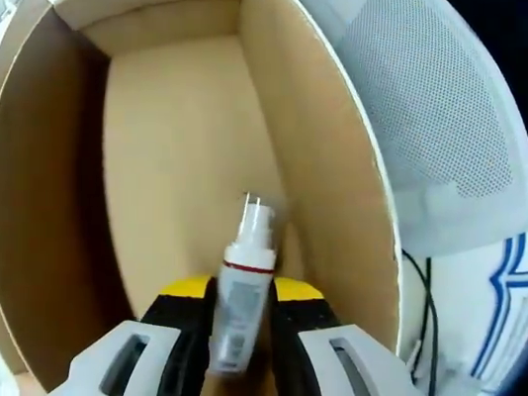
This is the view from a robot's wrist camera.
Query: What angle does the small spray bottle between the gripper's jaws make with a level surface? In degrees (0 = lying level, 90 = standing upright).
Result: 3 degrees.
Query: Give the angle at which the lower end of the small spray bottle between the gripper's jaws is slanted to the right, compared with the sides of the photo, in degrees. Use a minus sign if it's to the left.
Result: -12
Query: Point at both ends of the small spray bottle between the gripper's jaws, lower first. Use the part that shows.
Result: (x=223, y=377) and (x=262, y=196)
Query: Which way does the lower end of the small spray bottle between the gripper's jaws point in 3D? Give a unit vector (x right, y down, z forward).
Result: [-0.17, 0.96, -0.22]
